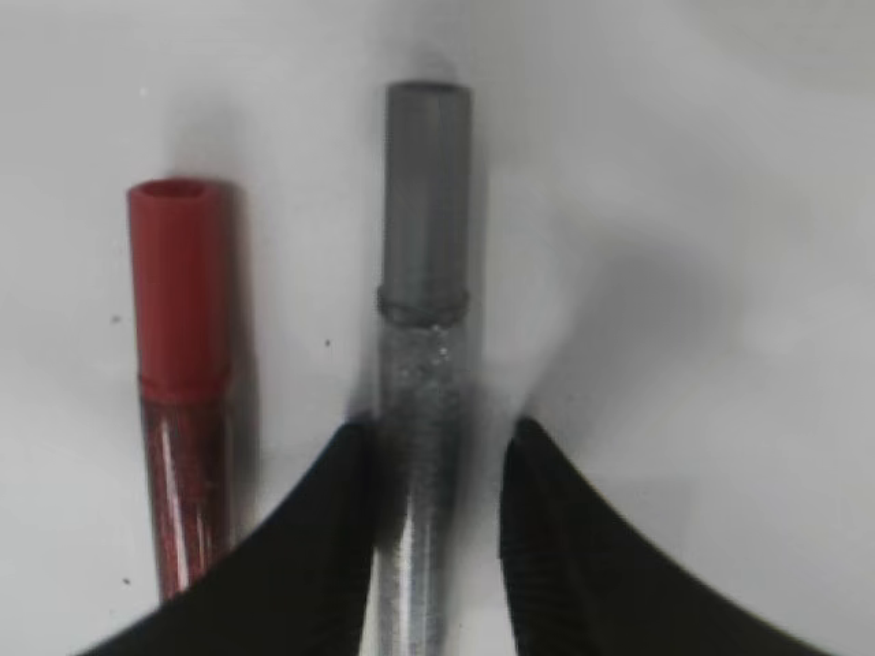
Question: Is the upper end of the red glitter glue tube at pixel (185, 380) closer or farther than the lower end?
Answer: Closer

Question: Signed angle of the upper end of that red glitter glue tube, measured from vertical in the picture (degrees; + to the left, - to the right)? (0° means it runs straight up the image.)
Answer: 2

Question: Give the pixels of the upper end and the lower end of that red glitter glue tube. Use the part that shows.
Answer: (179, 179) and (190, 595)

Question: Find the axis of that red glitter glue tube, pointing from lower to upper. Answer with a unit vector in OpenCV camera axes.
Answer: [0.11, -0.92, -0.39]

